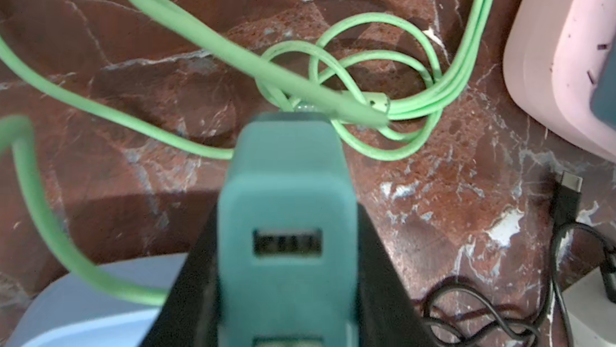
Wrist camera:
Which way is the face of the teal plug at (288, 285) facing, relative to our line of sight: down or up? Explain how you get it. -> Normal (right, down, forward): x=0.03, y=0.43, z=-0.90
Result: Down
